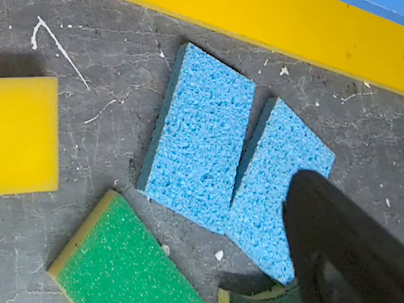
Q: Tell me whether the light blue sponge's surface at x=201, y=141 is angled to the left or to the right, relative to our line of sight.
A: Right.
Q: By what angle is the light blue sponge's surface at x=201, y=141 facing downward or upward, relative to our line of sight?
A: Down by 1 deg.
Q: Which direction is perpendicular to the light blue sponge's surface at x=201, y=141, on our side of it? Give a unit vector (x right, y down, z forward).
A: [0.59, 0.03, -0.81]
